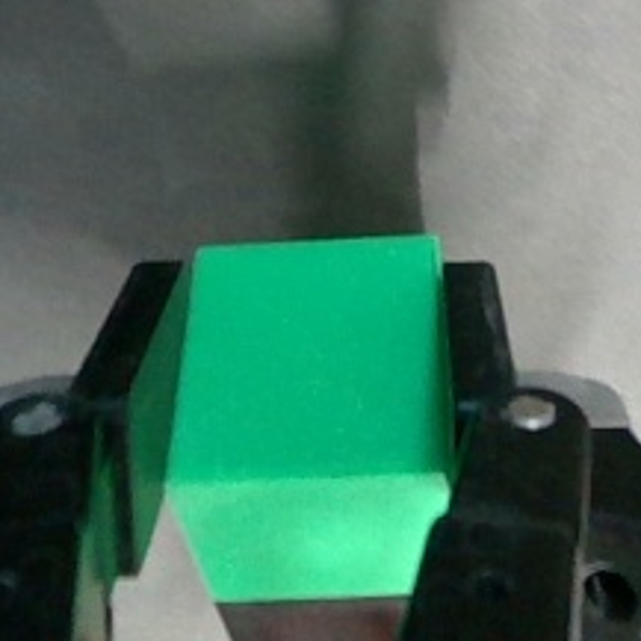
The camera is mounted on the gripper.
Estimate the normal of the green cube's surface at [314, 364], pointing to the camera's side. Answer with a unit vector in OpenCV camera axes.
[-0.07, -0.57, -0.82]

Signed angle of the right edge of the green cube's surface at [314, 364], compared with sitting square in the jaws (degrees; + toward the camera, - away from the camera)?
1

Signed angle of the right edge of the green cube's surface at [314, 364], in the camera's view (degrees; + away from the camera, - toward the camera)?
-5

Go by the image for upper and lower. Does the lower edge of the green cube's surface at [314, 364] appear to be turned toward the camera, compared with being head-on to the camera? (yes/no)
Yes

